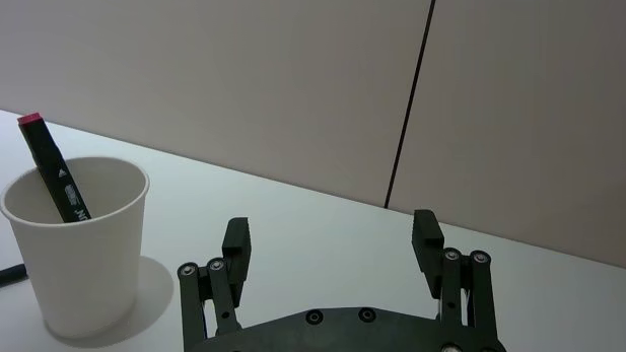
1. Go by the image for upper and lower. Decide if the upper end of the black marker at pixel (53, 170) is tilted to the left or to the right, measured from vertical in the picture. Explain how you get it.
Ends: upper (26, 116); lower (79, 223)
Result: To the left.
